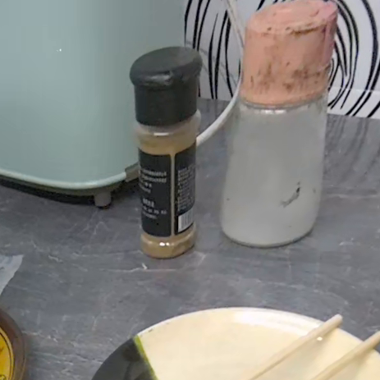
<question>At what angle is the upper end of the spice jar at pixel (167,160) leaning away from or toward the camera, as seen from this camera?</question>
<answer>toward the camera by 24 deg</answer>
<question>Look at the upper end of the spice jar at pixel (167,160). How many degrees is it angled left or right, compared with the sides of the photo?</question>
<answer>left by 1 deg</answer>
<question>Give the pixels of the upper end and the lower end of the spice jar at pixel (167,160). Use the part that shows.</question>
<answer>(165,48) and (168,257)</answer>
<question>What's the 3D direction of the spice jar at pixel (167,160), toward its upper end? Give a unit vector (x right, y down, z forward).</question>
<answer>[-0.03, -0.90, -0.44]</answer>
